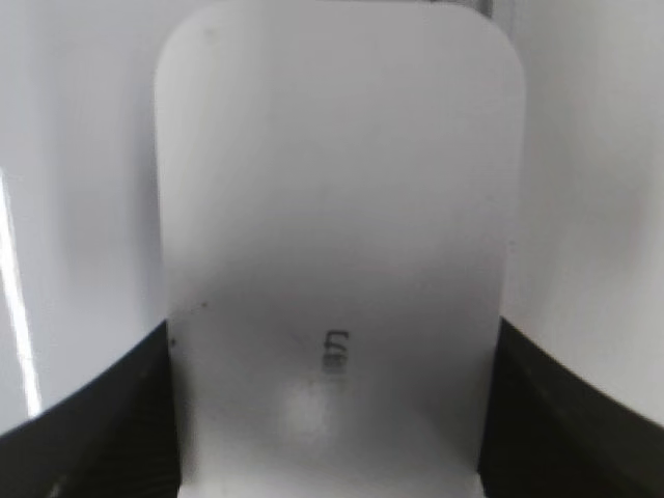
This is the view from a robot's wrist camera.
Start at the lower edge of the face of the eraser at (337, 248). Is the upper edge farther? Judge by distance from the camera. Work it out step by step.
Normal (right, down, forward): x=0.02, y=0.24, z=-0.97
Result: No.

